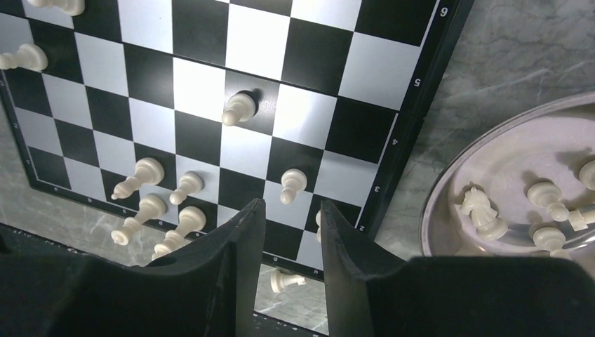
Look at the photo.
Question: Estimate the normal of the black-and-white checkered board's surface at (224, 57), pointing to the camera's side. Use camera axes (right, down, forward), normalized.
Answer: x=-0.23, y=0.48, z=-0.85

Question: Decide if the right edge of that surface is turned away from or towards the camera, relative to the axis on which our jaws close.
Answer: towards

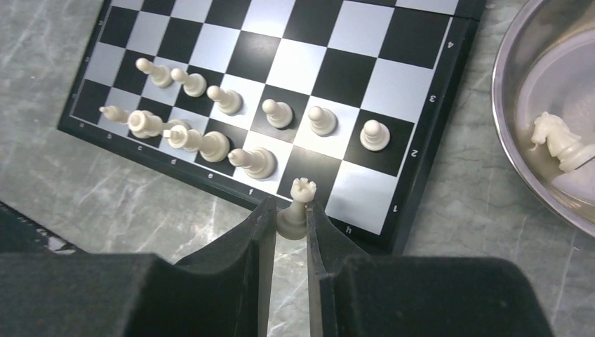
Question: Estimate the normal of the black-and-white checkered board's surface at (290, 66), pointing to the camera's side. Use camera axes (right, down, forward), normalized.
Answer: x=-0.30, y=-0.12, z=-0.95

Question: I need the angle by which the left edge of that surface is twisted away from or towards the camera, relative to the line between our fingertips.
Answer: 16° away

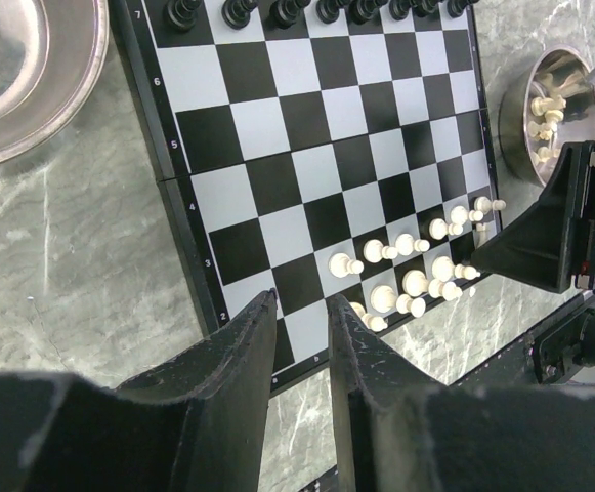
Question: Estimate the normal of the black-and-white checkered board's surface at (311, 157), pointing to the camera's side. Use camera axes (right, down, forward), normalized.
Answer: x=0.52, y=0.06, z=-0.85

